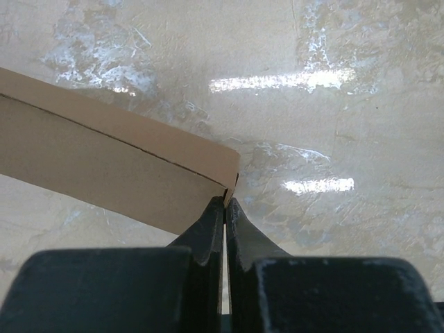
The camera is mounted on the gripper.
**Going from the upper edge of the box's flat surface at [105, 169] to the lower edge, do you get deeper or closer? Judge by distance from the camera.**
deeper

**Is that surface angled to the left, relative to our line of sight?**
yes

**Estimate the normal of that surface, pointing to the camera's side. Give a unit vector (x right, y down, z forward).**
[-0.13, 0.31, -0.94]

